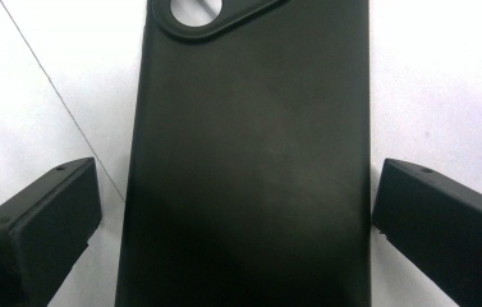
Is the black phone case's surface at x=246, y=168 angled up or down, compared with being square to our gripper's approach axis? Up.
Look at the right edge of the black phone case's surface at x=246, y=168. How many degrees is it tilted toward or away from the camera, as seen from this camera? Away from the camera by 6°.
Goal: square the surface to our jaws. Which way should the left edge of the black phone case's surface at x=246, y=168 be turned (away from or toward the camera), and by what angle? Turn it toward the camera by 2°.
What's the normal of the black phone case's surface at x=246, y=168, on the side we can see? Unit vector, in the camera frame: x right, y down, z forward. (0.08, -0.10, -0.99)
